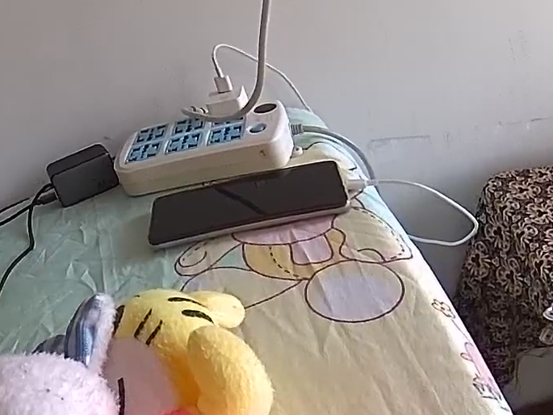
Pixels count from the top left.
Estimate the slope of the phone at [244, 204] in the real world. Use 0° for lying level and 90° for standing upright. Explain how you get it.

Ends: right [345, 185]; left [144, 227]
Axis, left to right (right, down, forward): x=0.98, y=-0.22, z=-0.04
Up: x=-0.21, y=-0.83, z=-0.51
Result: 0°

